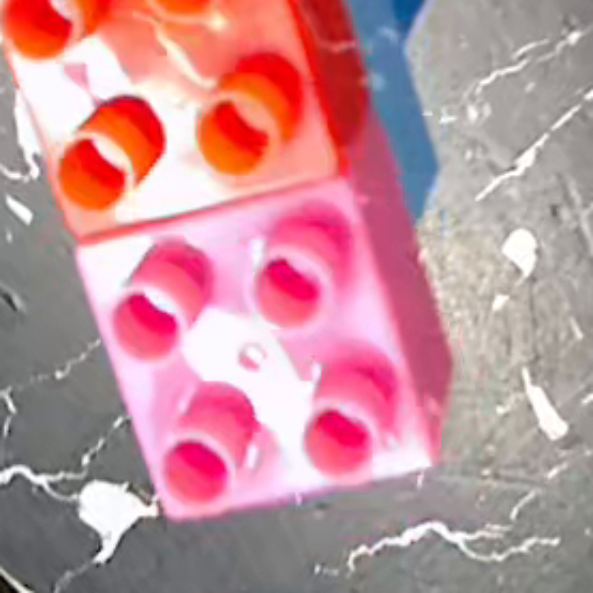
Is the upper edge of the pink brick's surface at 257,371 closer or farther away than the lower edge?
closer
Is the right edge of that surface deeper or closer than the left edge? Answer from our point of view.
closer
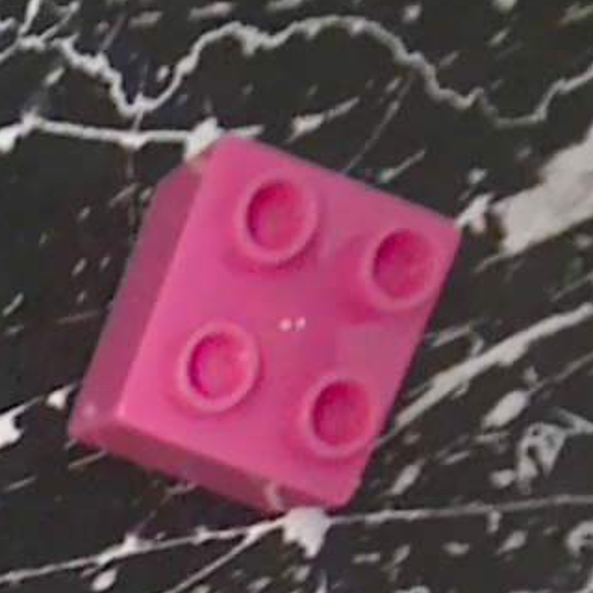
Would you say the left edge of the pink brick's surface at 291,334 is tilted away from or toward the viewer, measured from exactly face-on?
toward
